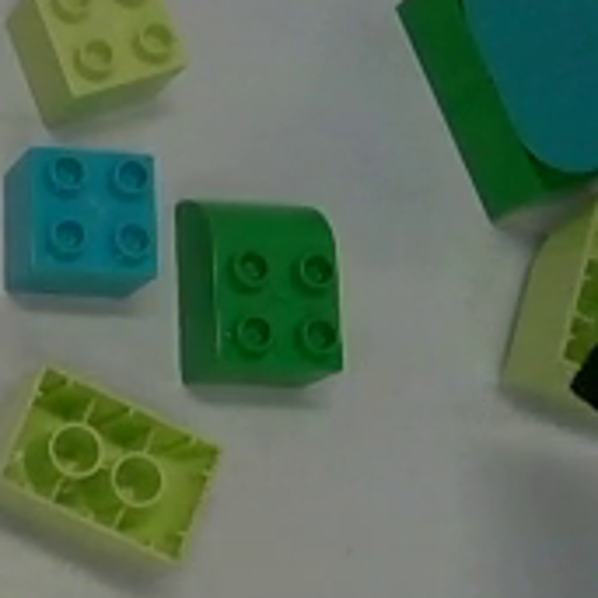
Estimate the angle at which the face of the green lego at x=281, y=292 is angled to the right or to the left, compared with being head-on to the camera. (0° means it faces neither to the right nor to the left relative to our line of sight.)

30° to the right

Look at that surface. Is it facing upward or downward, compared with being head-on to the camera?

upward

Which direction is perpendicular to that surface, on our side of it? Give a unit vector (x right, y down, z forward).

x=0.49, y=-0.29, z=-0.82

